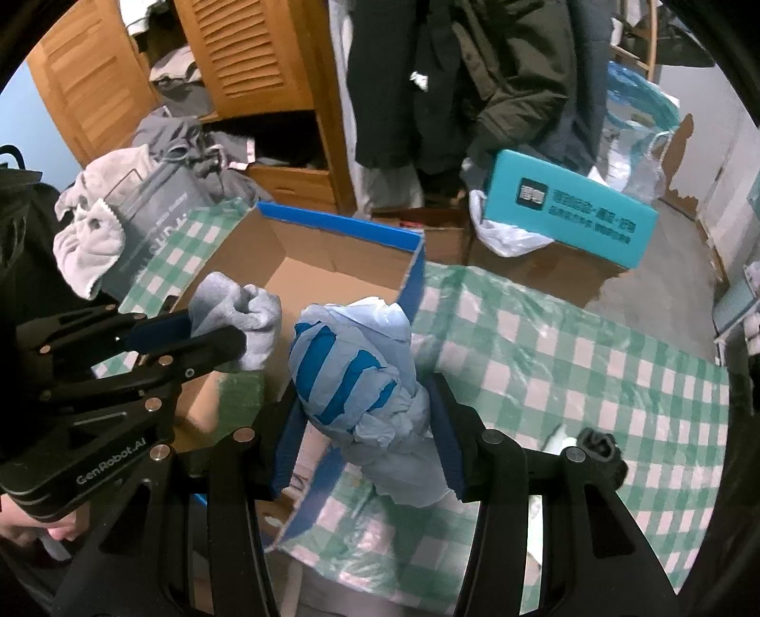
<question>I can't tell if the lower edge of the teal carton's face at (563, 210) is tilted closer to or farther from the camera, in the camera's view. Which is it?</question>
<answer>farther</answer>
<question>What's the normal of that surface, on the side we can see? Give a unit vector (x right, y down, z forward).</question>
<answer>x=-0.34, y=0.62, z=-0.70</answer>
